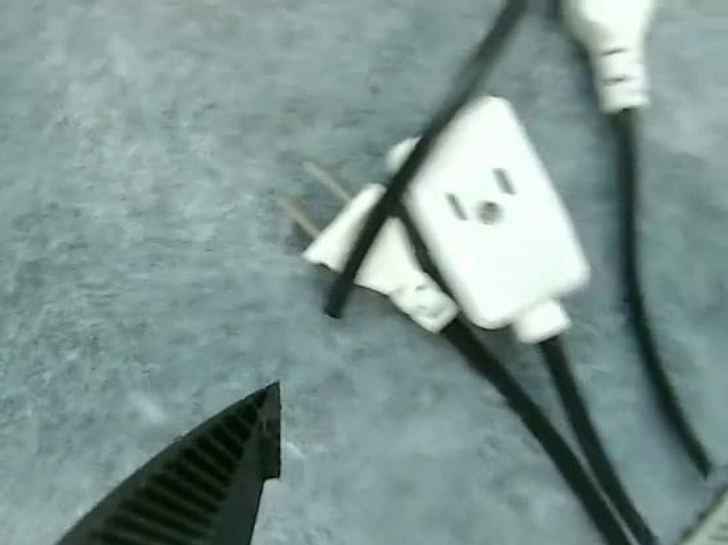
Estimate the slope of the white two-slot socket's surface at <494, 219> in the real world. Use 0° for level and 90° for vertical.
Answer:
4 degrees
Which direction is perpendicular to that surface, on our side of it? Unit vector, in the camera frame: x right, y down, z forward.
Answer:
(-0.01, -0.03, -1.00)
